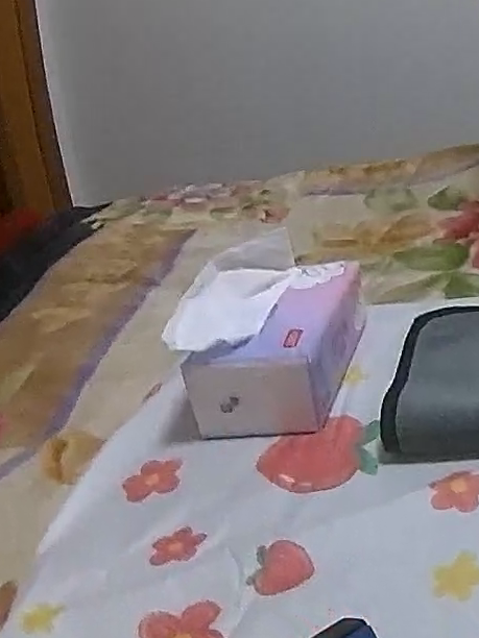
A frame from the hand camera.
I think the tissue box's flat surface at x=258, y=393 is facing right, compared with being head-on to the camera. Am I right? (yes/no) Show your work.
Normal (right, down, forward): (-0.33, 0.39, -0.86)
Result: No
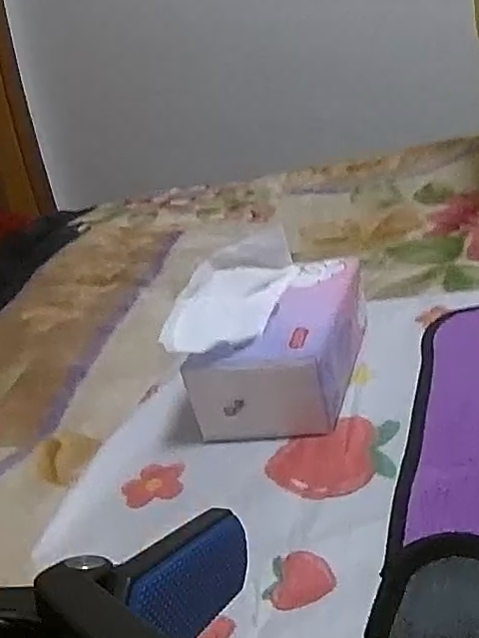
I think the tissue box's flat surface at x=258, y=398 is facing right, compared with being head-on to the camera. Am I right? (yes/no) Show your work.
Normal (right, down, forward): (-0.29, 0.42, -0.86)
Result: No
